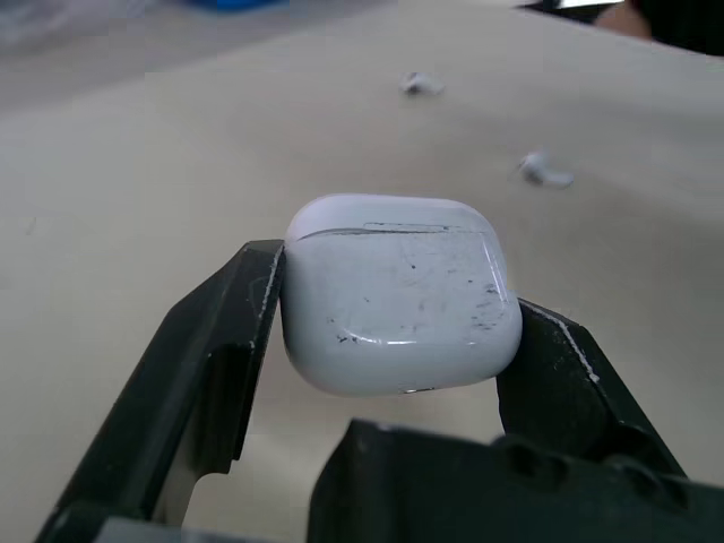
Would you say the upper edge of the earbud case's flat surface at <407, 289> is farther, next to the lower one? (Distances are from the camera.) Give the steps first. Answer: Normal (right, down, forward): (0.15, -0.50, -0.85)
Result: Yes
